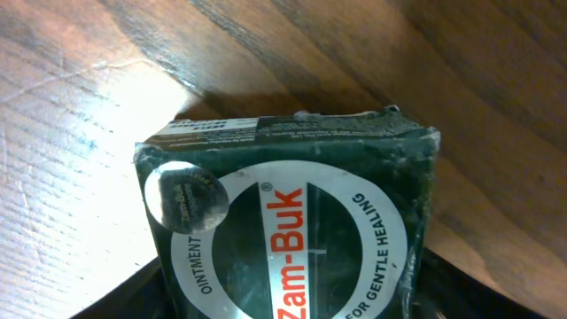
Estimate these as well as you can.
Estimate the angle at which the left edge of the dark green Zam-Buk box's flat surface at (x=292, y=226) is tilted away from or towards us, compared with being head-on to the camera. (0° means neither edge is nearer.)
1° towards.
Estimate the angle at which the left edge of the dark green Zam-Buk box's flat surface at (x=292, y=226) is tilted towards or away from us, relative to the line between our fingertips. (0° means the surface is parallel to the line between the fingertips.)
0°.
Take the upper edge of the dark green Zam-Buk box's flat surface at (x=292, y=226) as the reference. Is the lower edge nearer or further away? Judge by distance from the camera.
Further away.
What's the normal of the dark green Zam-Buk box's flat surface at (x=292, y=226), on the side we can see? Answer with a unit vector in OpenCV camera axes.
x=-0.01, y=0.35, z=-0.94
